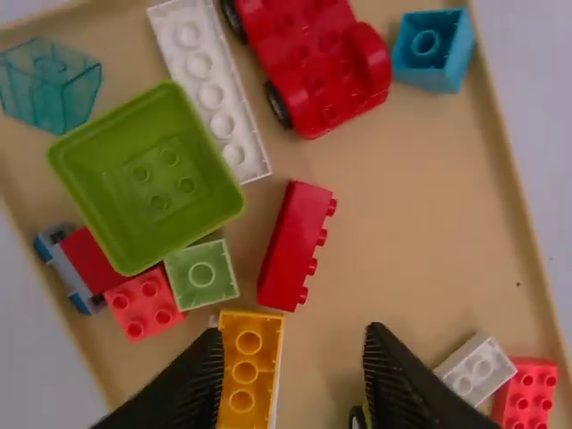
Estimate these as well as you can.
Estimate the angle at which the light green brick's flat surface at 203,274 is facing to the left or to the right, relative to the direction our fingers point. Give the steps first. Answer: Normal (right, down, forward): [0.06, 0.18, -0.98]
Fingers: [0.02, -0.43, 0.90]
Result: 5 deg to the right.
